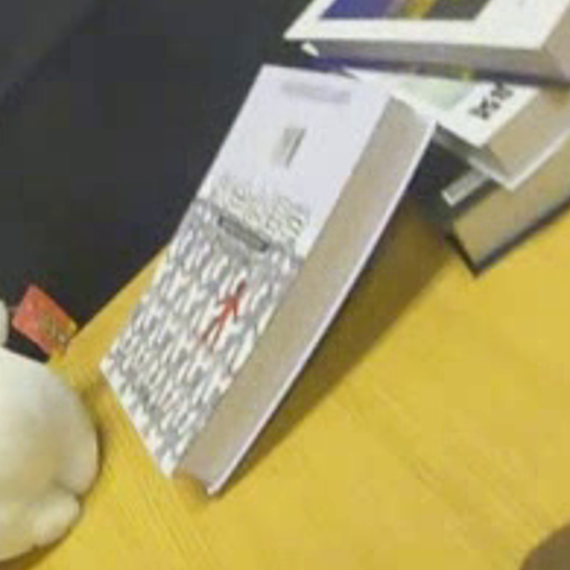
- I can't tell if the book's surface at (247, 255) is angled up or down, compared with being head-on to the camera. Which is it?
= Up.
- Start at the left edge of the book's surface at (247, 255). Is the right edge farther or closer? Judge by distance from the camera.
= Closer.
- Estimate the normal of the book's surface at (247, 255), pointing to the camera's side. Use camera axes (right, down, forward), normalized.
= [-0.78, -0.42, -0.47]
